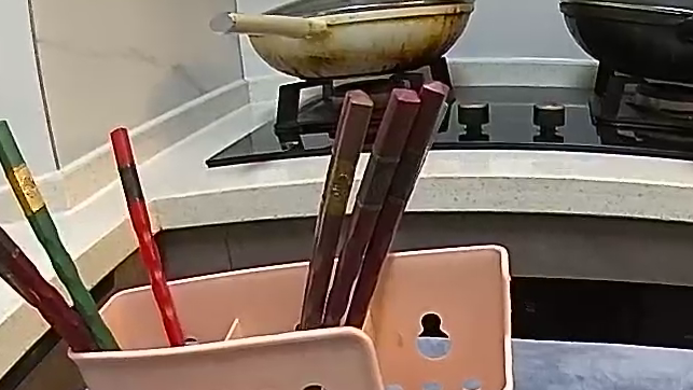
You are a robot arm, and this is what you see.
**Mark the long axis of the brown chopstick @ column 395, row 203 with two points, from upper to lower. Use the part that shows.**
column 443, row 83 and column 351, row 327

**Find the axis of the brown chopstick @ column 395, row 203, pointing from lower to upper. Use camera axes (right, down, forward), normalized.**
x=0.23, y=-0.81, z=-0.54

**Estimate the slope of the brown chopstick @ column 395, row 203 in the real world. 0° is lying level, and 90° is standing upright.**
63 deg

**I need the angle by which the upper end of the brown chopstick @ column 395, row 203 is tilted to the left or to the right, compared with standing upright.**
23 deg right

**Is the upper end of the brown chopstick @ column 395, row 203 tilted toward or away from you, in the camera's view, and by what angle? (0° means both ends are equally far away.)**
34 deg toward

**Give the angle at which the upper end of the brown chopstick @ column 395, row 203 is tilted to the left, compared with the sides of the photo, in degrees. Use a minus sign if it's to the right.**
-21

